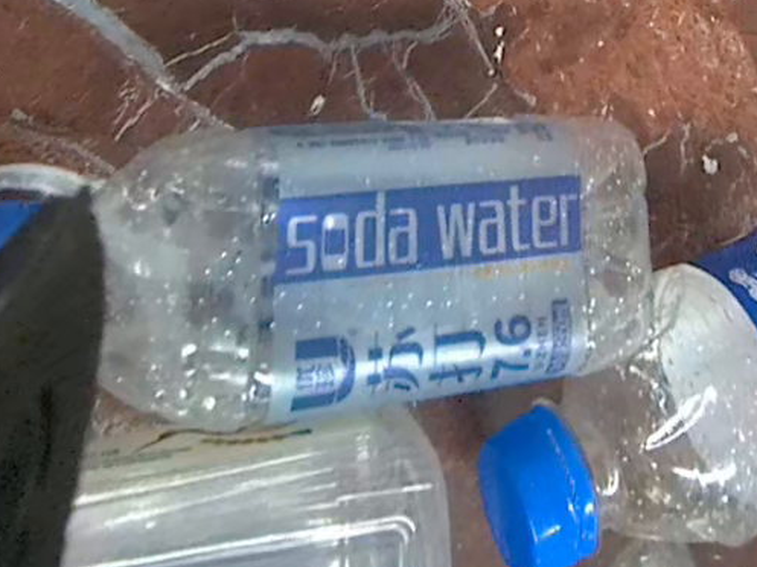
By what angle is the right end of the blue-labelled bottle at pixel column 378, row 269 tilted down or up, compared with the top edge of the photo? 6 deg up
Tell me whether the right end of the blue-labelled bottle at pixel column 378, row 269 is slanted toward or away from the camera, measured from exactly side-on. away
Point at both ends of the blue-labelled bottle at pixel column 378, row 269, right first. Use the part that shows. column 649, row 238 and column 85, row 302
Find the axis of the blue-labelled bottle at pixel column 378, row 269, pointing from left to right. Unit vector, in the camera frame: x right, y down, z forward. (0.96, -0.07, 0.28)
